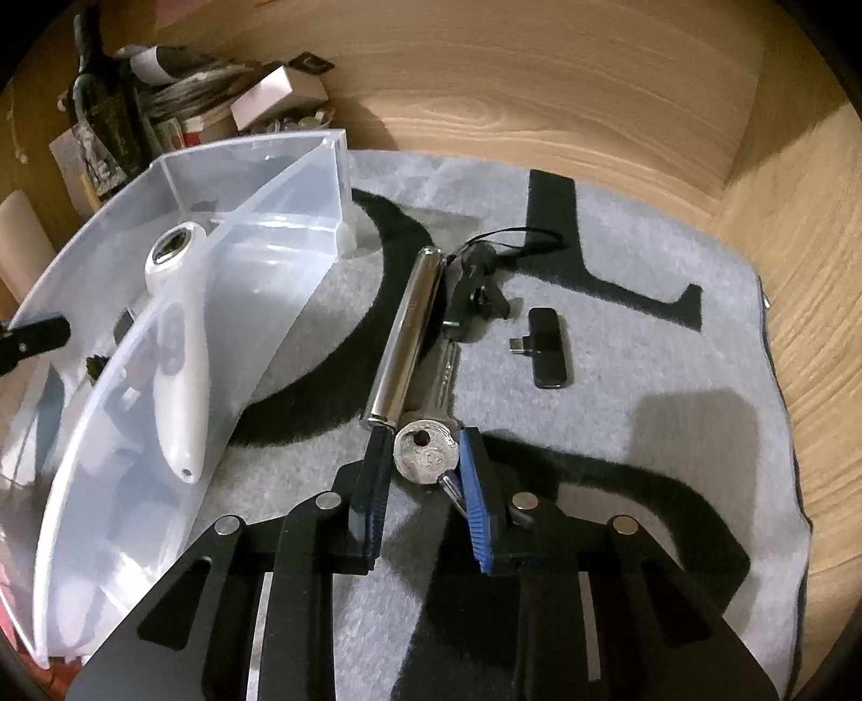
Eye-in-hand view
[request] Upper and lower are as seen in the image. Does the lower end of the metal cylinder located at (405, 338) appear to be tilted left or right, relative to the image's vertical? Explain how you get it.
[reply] Ends: lower (376, 429); upper (435, 247)
Result: Left.
